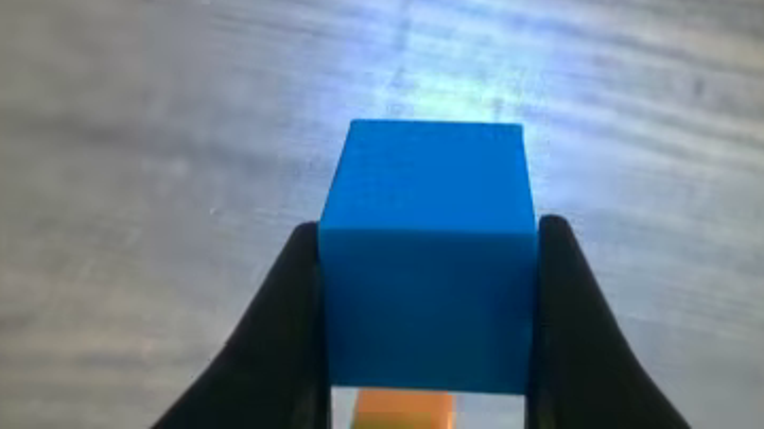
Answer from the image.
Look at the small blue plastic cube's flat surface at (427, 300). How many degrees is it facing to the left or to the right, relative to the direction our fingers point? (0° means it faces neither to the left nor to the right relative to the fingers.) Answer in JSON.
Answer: {"direction": "left", "degrees": 2}
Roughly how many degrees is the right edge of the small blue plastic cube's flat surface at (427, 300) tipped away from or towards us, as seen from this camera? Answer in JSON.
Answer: {"direction": "towards", "degrees": 2}
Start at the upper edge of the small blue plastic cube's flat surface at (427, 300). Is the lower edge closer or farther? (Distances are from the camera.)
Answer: farther
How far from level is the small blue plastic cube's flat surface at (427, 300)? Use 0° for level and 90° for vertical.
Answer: 1°
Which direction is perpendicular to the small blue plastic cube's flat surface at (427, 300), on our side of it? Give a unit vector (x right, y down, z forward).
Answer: x=-0.09, y=0.48, z=-0.87
